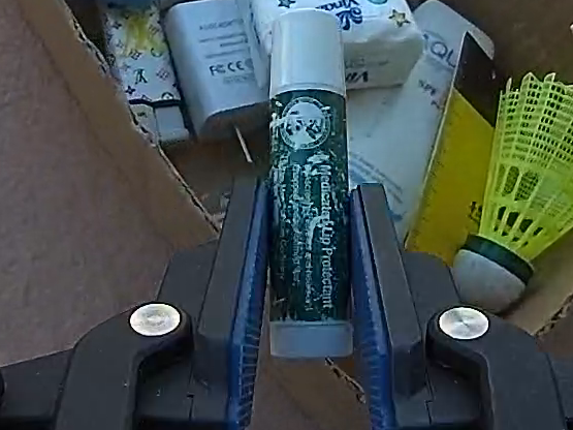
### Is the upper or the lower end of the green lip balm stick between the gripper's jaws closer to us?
the lower end

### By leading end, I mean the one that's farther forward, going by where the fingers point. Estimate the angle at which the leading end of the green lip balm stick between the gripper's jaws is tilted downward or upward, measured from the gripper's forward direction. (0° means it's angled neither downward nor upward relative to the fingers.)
upward by 40 degrees

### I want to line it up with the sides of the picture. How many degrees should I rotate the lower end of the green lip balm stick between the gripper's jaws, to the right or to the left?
0 degrees

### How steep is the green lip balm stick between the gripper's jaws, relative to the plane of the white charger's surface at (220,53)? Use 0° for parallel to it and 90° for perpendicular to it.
1 degree

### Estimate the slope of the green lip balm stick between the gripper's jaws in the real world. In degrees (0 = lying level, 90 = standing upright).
1 degree

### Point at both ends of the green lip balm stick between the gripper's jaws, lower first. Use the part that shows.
(309,359) and (308,8)

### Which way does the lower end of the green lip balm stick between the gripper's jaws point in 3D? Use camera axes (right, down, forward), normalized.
(-0.01, 0.95, -0.31)

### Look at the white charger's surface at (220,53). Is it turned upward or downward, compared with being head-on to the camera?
upward

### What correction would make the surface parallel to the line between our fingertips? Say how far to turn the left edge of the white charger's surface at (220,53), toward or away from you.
turn it away from me by 11 degrees

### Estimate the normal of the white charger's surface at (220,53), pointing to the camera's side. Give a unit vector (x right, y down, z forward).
(0.18, -0.32, -0.93)

